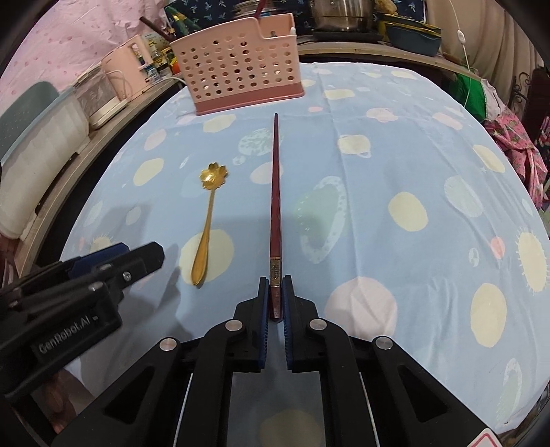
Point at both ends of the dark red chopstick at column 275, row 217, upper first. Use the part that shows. column 276, row 113 and column 275, row 322
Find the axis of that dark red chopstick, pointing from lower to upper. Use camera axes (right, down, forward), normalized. (0.01, -0.81, 0.59)
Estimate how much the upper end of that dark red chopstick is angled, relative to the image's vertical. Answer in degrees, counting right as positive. 0
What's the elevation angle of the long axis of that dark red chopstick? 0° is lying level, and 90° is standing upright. 1°.
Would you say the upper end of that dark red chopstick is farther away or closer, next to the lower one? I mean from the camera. Farther away.
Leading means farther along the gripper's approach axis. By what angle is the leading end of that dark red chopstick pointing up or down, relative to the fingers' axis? Up by 41°.
